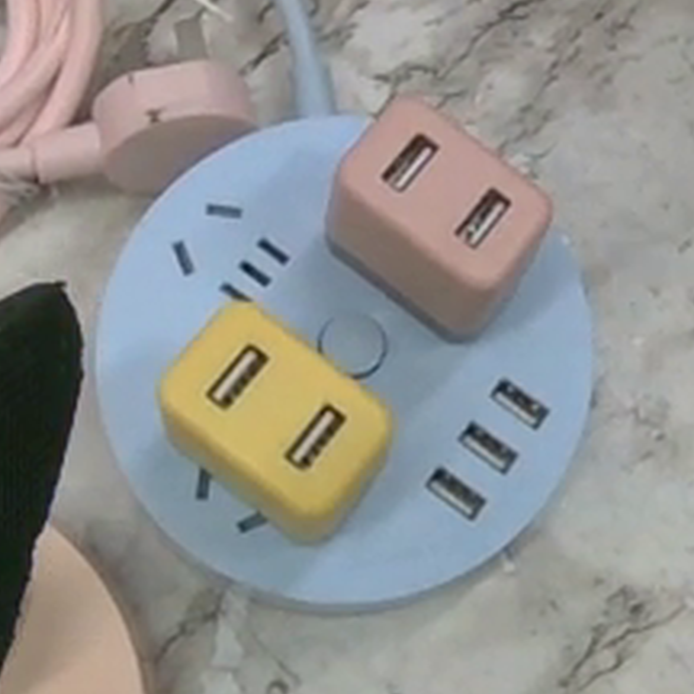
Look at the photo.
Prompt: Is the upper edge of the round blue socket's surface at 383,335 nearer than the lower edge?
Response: nope

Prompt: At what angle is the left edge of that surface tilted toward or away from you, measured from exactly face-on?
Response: toward by 4°

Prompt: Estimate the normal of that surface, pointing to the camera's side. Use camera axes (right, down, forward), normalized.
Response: x=0.05, y=-0.21, z=-0.98

